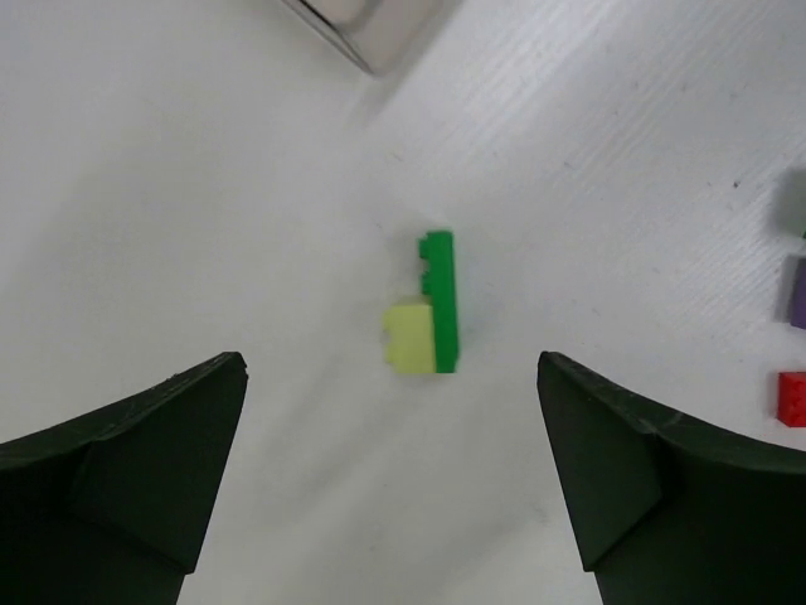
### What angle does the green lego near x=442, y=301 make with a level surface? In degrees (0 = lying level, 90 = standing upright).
5°

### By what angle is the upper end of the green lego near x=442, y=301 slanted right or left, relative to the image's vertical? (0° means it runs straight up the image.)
left by 6°

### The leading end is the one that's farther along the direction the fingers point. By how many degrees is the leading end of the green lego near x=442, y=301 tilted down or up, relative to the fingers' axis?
up by 44°

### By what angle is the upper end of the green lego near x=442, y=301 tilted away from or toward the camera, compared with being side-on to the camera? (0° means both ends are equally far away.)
toward by 4°

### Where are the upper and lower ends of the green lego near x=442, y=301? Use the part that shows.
x=435, y=231 and x=450, y=372

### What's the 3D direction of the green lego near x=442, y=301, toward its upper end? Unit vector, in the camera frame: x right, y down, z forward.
x=-0.11, y=-0.99, z=-0.06

